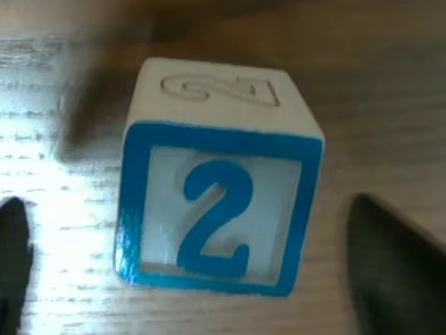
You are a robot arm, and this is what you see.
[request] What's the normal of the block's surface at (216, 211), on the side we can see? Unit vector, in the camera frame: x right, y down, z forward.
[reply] x=0.06, y=0.48, z=-0.88
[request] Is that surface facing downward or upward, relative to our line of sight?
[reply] down
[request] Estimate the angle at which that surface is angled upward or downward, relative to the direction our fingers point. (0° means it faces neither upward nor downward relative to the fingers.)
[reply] 9° up
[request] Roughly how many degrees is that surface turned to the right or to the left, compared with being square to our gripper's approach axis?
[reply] 1° left
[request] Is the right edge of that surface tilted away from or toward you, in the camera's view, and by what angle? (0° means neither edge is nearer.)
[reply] 3° away
